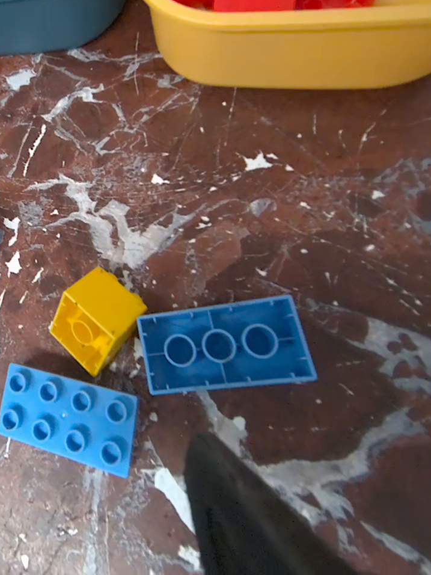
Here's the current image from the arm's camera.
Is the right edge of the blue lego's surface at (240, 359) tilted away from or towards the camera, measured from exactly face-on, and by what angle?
away by 4°

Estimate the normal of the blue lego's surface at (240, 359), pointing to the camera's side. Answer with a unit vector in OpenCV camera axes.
(0.03, -0.21, -0.98)

